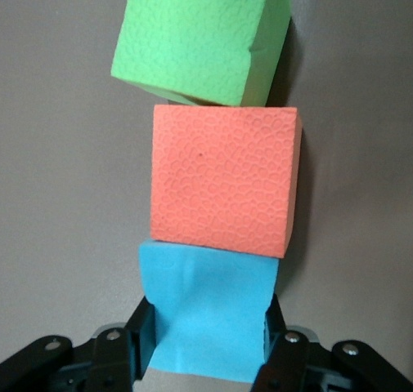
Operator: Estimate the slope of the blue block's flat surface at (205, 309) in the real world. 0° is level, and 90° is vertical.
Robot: 3 deg
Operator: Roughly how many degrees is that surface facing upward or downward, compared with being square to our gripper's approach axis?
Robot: 1 deg down
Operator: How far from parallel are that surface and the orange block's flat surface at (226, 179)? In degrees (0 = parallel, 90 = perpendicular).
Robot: 8 deg
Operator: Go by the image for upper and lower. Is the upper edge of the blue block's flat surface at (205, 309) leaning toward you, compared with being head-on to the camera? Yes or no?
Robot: yes
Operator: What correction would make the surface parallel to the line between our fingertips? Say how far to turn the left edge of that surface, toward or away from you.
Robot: turn it 5 deg toward me
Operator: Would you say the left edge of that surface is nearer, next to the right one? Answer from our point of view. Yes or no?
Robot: no
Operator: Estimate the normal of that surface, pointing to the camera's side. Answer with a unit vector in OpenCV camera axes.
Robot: [-0.17, 0.10, -0.98]
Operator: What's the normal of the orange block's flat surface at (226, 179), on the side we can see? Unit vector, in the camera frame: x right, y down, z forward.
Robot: [-0.30, 0.10, -0.95]
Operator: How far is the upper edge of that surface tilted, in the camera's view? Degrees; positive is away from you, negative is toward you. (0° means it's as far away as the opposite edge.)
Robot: -3
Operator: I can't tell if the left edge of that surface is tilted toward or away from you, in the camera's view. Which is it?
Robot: away
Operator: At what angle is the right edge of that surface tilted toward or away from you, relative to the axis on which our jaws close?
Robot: 13 deg toward
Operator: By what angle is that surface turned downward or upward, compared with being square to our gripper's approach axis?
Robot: 1 deg down
